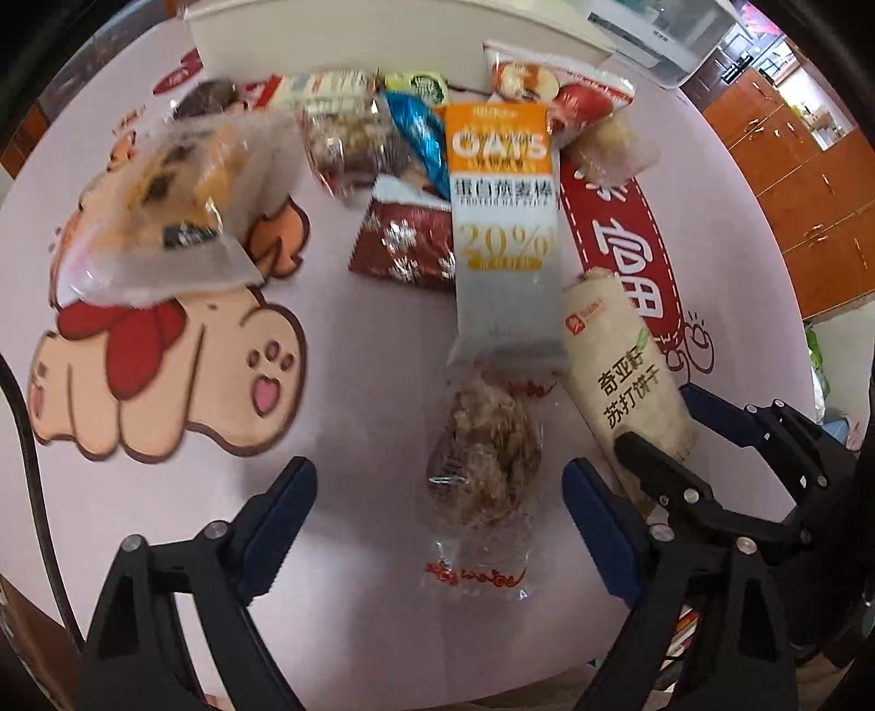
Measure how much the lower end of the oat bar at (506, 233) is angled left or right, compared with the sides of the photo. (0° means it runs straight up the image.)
2° right.
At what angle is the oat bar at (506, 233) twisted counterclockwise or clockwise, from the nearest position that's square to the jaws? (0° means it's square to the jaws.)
1° counterclockwise.
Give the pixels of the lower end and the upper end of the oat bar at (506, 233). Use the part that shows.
(506, 368) and (497, 100)
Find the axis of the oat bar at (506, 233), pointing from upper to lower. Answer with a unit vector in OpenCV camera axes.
(0.01, 0.99, 0.15)
